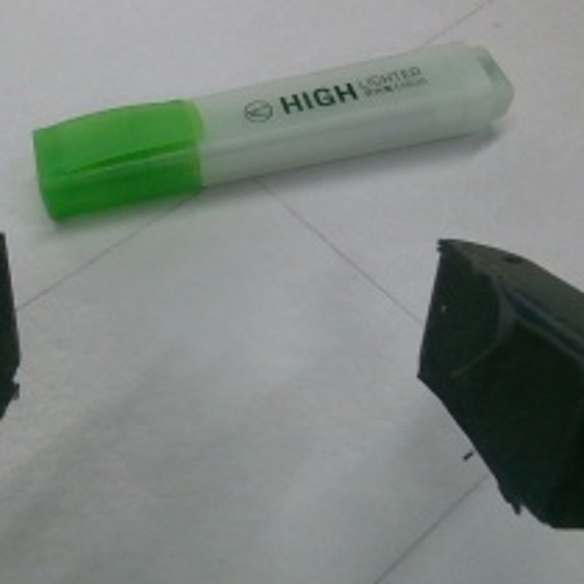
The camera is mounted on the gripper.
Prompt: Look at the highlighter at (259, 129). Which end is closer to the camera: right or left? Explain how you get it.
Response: Ends: left (36, 175); right (512, 78)
Axis, right to left (right, down, forward): [-0.95, 0.21, -0.24]
Result: left

